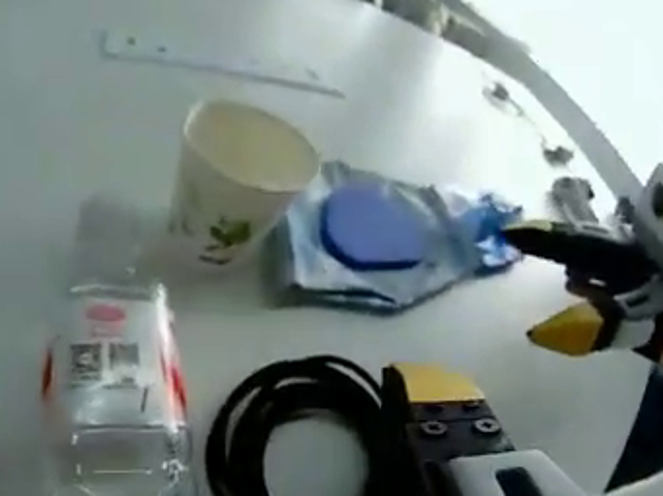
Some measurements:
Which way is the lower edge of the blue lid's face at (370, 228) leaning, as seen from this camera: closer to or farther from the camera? closer
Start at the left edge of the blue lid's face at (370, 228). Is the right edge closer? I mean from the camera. nope
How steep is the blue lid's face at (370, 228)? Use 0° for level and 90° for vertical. 2 degrees
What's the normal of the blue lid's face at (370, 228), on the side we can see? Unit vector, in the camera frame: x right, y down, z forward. (0.54, -0.55, -0.64)
